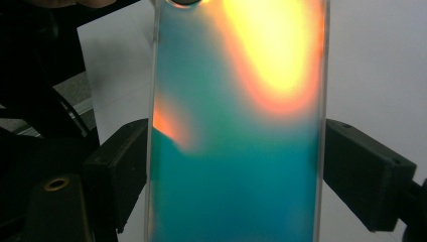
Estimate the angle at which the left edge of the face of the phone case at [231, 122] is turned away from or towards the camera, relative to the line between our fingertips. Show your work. Normal (right, down, forward): (-0.02, -0.01, -1.00)
Line between the fingertips: (1.00, 0.01, 0.01)
Result: away by 1 deg
